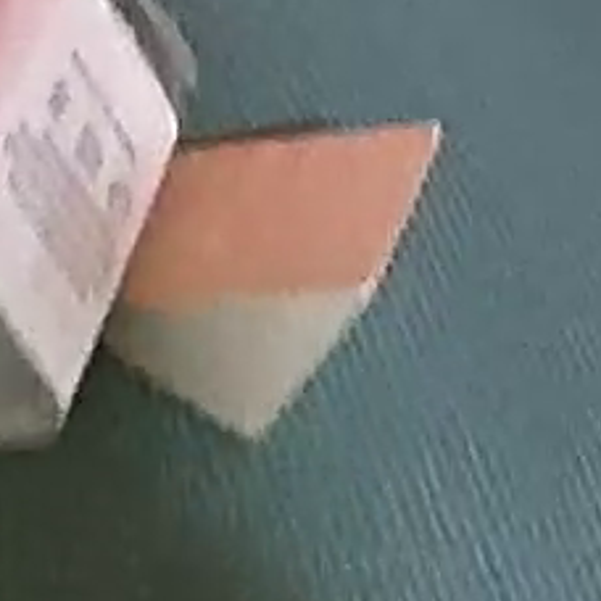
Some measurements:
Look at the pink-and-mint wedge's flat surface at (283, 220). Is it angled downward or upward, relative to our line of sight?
Upward
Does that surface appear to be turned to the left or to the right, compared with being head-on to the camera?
To the left
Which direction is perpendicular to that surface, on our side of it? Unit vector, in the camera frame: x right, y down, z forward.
[-0.27, -0.73, -0.63]
